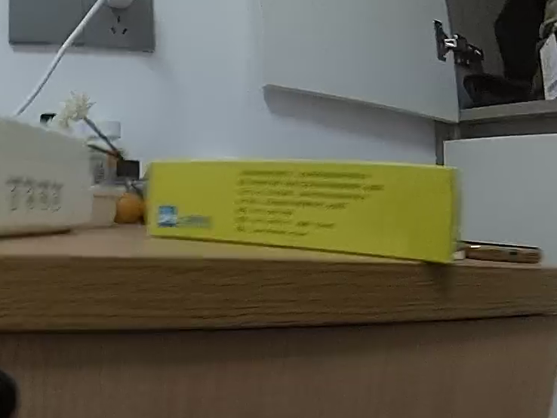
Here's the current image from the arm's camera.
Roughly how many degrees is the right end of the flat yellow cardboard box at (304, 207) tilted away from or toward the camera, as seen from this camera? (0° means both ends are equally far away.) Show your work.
Ends: right (461, 222); left (144, 199)
Axis, left to right (right, down, forward): (0.93, 0.05, -0.36)
Result: 20 degrees toward
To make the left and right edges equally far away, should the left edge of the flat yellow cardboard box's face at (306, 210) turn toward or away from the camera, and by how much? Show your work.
Normal (right, down, forward): (-0.36, -0.05, -0.93)
Result: turn it 18 degrees toward the camera
